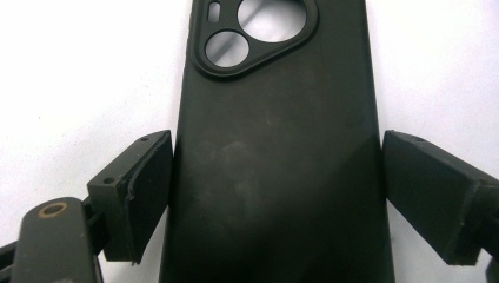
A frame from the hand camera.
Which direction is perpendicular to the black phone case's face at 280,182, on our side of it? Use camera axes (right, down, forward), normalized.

x=-0.06, y=-0.20, z=-0.98

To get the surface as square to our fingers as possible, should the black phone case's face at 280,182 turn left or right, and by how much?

turn it 4 deg right

